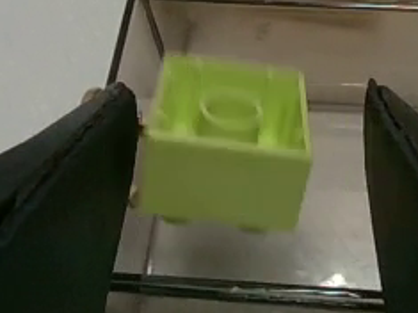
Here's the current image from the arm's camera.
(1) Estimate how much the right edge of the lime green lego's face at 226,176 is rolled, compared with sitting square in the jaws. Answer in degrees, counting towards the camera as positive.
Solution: 6
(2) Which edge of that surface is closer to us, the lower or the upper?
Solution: the upper edge
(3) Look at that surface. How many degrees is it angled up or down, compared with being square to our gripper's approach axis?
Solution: 20° up
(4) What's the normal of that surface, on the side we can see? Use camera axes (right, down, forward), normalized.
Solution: (-0.19, 0.65, -0.74)
